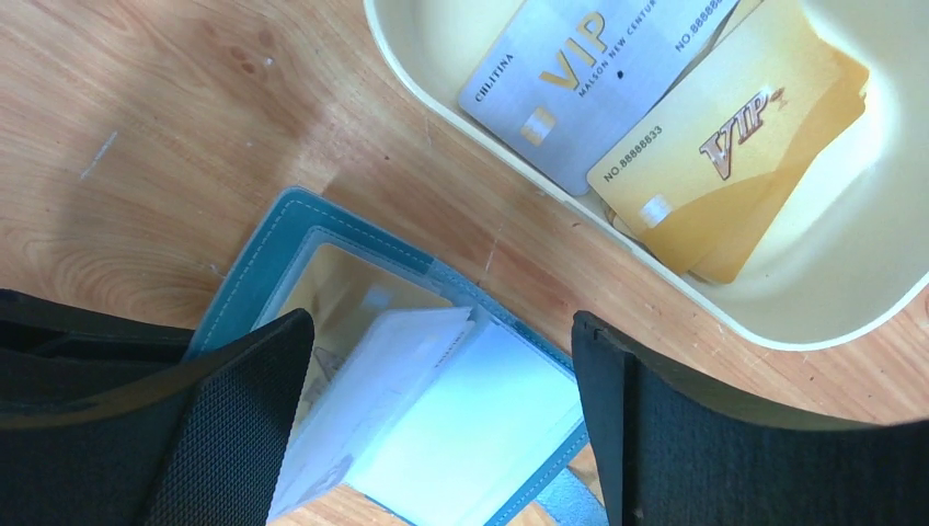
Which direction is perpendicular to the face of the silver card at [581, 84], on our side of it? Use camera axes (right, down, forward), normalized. x=0.04, y=0.29, z=-0.96
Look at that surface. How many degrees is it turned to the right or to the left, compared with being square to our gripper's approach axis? Right by 2 deg
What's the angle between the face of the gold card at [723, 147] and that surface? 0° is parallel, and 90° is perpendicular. 1 deg
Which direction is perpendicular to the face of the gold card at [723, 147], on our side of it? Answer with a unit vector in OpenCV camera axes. x=0.05, y=0.29, z=-0.96
